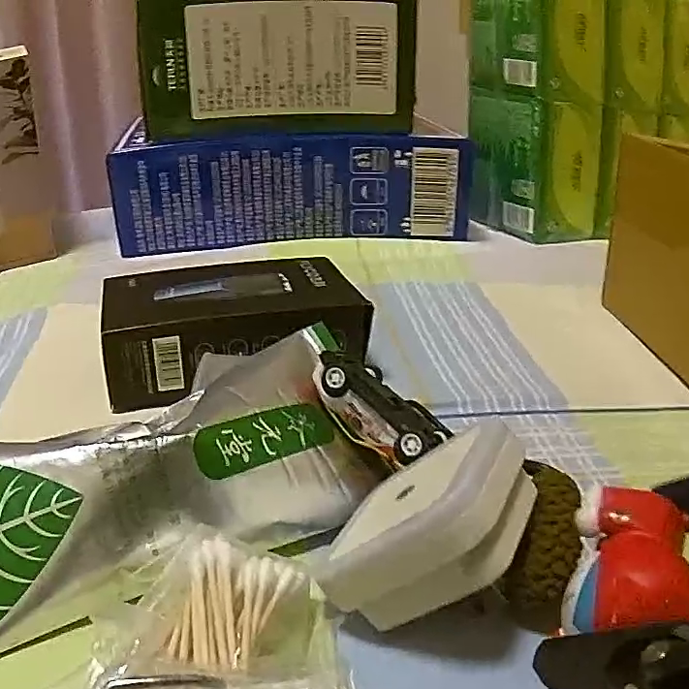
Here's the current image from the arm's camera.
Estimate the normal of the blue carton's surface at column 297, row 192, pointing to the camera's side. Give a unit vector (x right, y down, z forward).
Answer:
x=0.17, y=0.41, z=-0.90
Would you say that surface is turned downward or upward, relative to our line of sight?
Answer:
down
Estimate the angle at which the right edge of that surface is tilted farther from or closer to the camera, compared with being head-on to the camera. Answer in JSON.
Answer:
{"direction": "farther", "degrees": 7}
